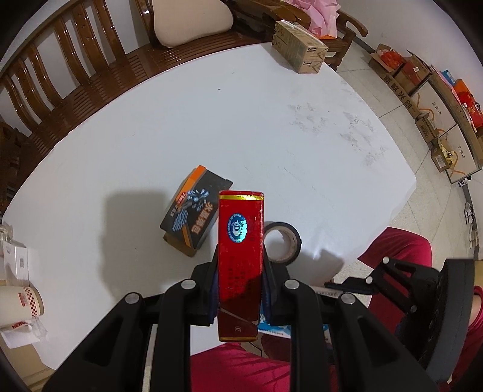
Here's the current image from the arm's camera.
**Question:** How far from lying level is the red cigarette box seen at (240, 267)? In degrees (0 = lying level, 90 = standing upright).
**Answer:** 9 deg

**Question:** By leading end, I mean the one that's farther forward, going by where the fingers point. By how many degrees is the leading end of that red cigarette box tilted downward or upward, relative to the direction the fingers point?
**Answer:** 71 deg upward

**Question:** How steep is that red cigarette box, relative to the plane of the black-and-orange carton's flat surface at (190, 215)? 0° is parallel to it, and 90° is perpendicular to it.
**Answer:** 9 deg

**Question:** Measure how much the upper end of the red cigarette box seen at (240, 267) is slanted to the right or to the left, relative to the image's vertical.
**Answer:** 1 deg to the right

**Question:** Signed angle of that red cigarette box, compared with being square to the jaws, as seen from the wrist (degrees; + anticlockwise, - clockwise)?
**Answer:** -1

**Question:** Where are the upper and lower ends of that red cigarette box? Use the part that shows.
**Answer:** (241, 190) and (237, 343)

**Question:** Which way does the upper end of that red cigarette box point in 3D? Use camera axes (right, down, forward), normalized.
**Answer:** x=0.02, y=-0.99, z=0.10

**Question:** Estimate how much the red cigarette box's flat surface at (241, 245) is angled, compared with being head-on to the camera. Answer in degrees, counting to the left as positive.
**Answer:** 0

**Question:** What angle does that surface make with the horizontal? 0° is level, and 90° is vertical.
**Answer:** 9 deg

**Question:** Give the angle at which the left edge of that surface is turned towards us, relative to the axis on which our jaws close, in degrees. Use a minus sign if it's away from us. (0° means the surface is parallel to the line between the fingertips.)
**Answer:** -1

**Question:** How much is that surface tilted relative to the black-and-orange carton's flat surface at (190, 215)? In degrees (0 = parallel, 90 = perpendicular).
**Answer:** 8 deg

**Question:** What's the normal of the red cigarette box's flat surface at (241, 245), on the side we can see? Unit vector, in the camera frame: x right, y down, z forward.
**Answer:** x=0.01, y=-0.12, z=-0.99

